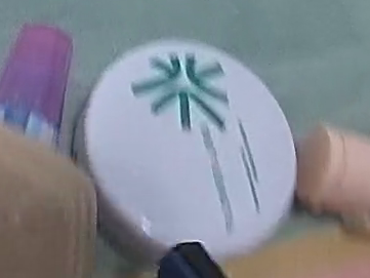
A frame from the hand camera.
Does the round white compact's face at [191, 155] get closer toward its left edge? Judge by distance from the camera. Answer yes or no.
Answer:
yes
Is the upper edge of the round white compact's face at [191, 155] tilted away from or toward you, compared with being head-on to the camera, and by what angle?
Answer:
away from me by 21 degrees
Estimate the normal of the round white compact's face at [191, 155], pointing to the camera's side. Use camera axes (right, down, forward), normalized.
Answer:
x=0.38, y=-0.36, z=-0.85
